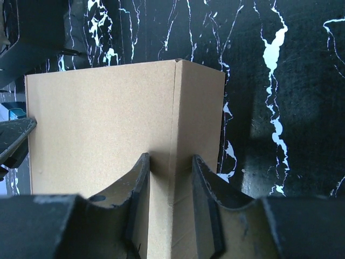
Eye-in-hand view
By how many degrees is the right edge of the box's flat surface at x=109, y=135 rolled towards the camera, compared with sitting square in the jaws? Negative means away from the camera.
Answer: 38
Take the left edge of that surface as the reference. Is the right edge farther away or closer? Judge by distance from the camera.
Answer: Closer
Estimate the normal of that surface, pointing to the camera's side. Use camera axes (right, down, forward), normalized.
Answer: x=-0.63, y=0.07, z=-0.78
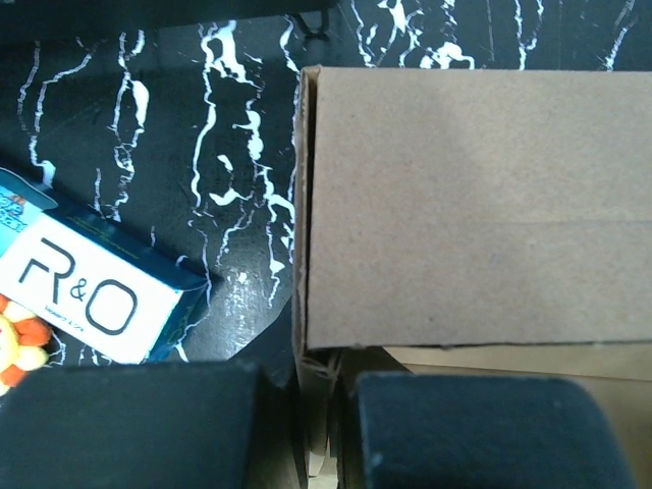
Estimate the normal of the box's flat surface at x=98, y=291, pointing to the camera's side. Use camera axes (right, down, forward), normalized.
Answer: x=-0.04, y=-0.01, z=-1.00
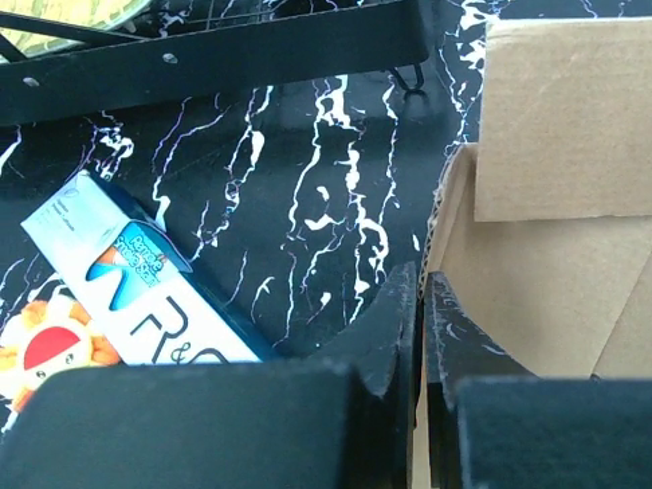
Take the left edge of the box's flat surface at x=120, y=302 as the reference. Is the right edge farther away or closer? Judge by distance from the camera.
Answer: Closer
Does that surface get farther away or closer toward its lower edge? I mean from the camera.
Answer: Closer
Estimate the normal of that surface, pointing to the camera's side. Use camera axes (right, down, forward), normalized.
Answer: x=-0.33, y=-0.38, z=-0.87
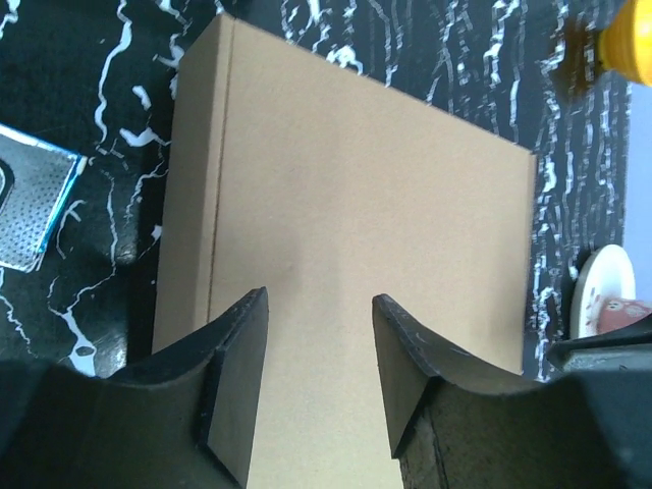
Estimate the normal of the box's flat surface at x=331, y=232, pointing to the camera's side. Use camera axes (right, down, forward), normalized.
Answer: x=0.59, y=0.02, z=-0.81
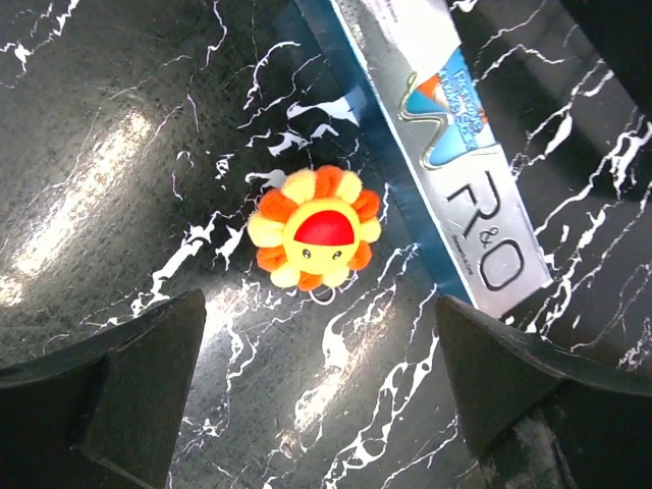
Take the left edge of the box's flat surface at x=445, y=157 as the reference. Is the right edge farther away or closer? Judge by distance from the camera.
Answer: Farther away
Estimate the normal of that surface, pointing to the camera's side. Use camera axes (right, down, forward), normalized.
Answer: x=0.27, y=0.22, z=-0.94
